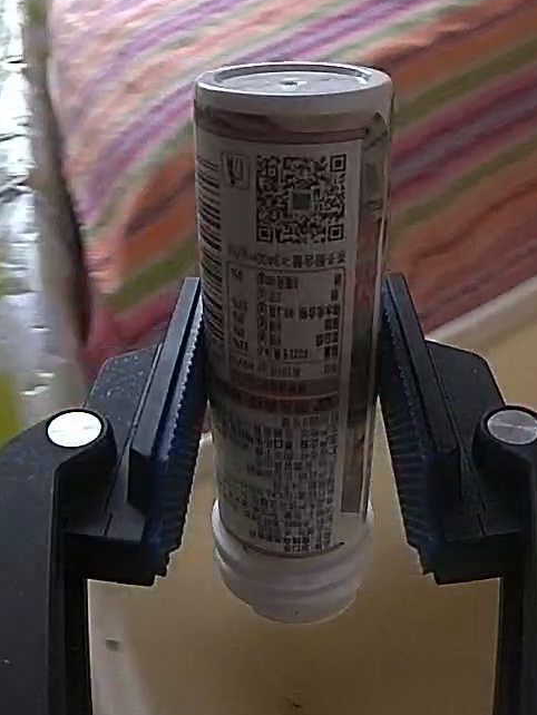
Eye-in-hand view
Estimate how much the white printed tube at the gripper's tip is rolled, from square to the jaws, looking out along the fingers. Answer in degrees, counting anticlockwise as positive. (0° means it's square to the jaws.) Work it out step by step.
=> Ends: upper (284,63); lower (293,620)
Axis, lower to upper (right, down, forward): (-0.02, -0.84, -0.54)
Fingers: (0.03, -0.55, 0.83)
Result: 1
